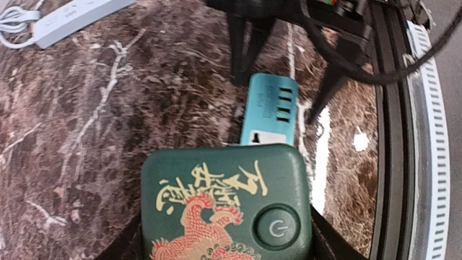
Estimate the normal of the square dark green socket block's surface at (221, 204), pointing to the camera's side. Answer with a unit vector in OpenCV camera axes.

[0.01, -0.27, -0.96]

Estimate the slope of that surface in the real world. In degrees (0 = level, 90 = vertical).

1°

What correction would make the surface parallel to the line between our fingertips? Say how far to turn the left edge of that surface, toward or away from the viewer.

Turn it away from the viewer by 1°

